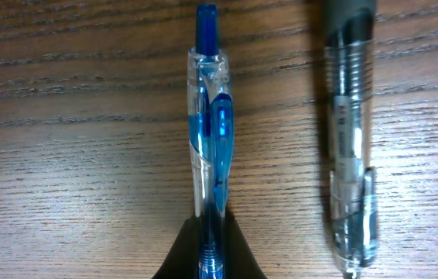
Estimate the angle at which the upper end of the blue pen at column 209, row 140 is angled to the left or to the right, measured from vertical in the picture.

1 degree to the left

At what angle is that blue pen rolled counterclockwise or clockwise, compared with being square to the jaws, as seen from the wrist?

1 degree counterclockwise

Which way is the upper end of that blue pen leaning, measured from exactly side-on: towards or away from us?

towards us

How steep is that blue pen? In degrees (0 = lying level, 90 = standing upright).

8 degrees

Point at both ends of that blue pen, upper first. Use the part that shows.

column 206, row 4 and column 213, row 278

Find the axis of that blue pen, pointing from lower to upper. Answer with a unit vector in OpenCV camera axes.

[-0.01, -0.96, -0.29]

